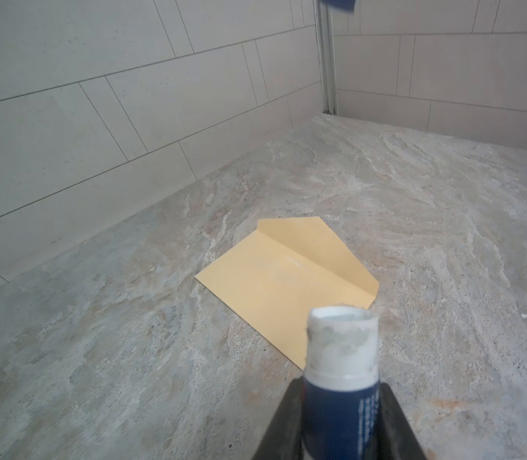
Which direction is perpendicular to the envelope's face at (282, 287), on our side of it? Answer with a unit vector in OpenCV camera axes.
x=-0.26, y=-0.76, z=-0.60
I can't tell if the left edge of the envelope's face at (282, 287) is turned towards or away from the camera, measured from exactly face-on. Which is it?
Away
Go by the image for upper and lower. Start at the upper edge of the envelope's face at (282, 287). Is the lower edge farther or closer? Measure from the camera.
Closer
